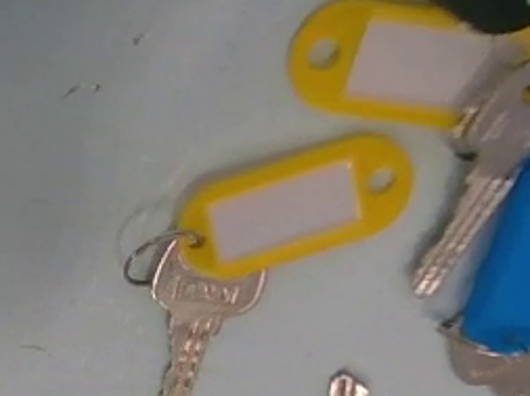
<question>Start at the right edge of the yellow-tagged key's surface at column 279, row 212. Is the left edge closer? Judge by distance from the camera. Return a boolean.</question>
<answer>True</answer>
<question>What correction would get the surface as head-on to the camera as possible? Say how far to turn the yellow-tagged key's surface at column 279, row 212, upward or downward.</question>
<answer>Turn it upward by 18°</answer>
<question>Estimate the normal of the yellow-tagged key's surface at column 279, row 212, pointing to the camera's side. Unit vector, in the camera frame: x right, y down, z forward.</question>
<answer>(0.31, 0.27, -0.91)</answer>
